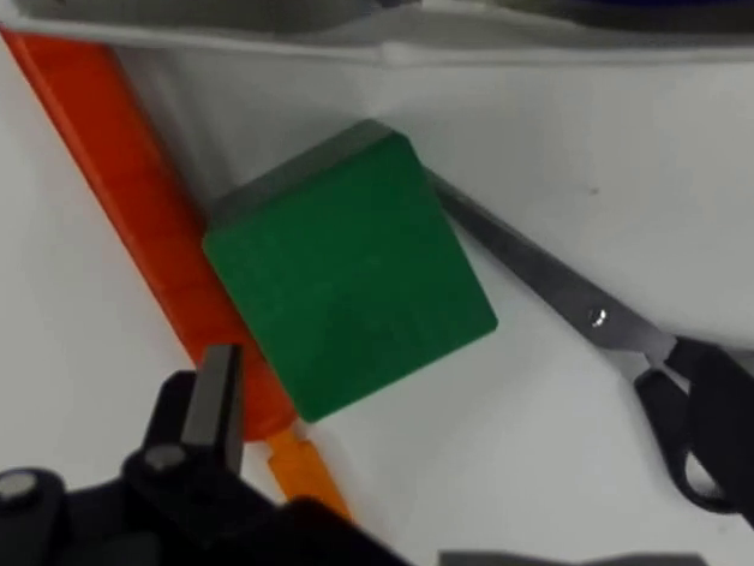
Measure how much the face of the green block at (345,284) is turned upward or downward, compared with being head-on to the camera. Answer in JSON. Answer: {"direction": "down", "degrees": 16}
